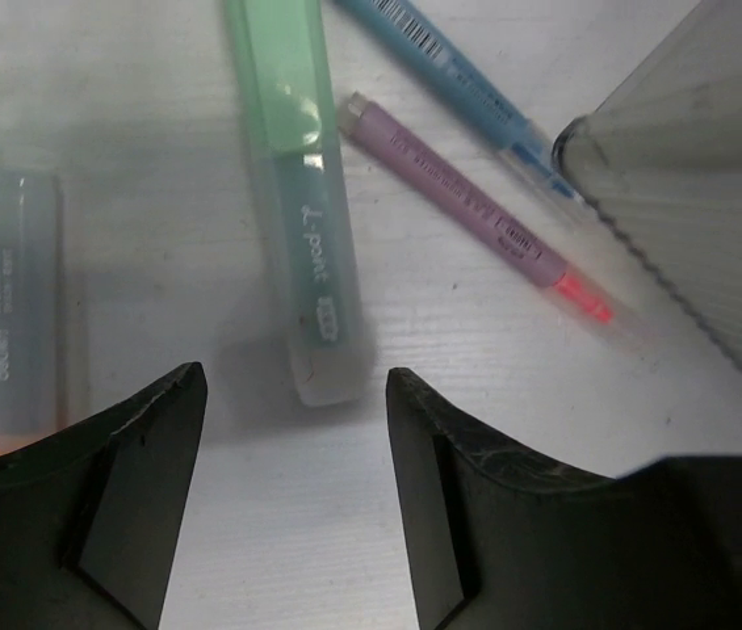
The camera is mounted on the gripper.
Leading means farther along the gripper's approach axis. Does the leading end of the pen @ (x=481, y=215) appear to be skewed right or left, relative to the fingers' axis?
Left

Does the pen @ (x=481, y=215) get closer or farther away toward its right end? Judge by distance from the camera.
Farther away

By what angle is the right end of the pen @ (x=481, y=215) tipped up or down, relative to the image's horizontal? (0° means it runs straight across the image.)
Down by 39 degrees

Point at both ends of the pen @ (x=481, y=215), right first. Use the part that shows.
(x=629, y=335) and (x=342, y=104)

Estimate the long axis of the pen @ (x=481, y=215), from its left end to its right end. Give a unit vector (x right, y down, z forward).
x=0.78, y=0.55, z=0.31

